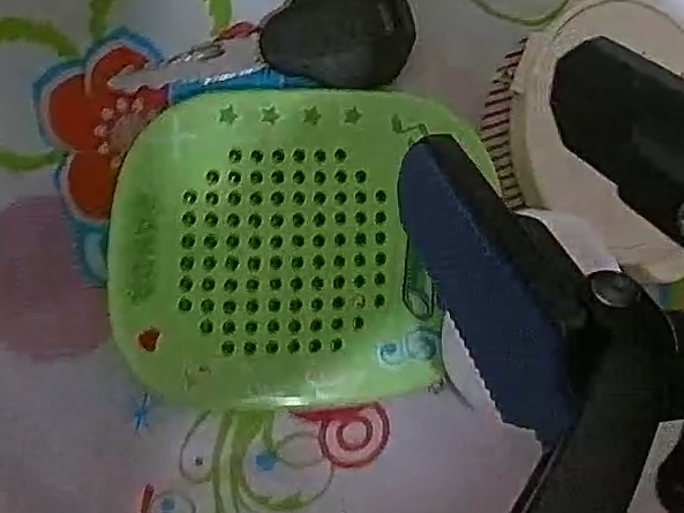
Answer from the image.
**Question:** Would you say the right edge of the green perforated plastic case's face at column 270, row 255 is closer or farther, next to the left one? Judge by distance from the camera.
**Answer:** farther

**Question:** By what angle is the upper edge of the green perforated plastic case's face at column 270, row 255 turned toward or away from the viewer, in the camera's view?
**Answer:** toward by 1°

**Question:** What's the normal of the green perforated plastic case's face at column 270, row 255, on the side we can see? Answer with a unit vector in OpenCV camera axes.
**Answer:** x=0.28, y=0.02, z=-0.96

